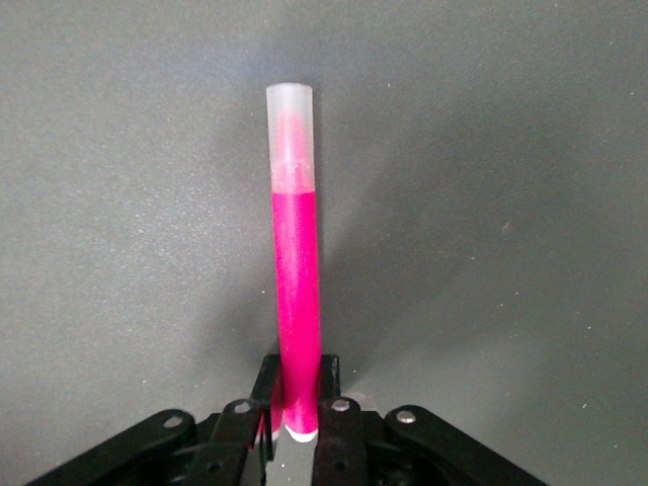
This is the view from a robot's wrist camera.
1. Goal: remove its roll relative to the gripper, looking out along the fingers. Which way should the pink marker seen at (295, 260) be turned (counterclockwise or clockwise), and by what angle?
Turn it CW by 1°
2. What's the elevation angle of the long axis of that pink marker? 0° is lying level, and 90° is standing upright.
1°
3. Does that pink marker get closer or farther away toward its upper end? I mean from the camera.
Closer
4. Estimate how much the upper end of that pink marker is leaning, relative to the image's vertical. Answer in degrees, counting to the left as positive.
3
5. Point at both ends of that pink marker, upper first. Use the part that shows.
(287, 83) and (303, 442)
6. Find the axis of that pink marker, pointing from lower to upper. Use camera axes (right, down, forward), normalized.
(-0.03, -0.99, -0.17)
